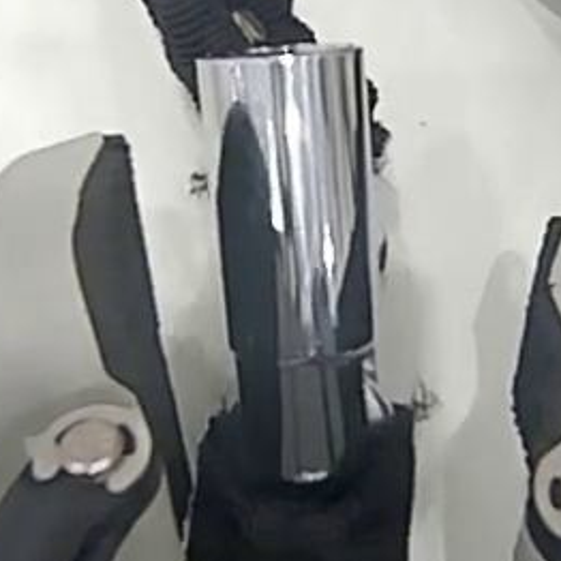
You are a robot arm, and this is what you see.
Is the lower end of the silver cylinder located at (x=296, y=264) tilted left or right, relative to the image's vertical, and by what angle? 4 degrees right
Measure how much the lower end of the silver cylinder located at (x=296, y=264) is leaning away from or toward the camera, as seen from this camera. 7 degrees away
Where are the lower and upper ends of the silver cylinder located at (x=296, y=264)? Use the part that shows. (x=311, y=481) and (x=282, y=47)
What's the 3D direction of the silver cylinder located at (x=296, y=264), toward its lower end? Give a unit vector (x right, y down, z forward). (0.07, 0.99, 0.14)
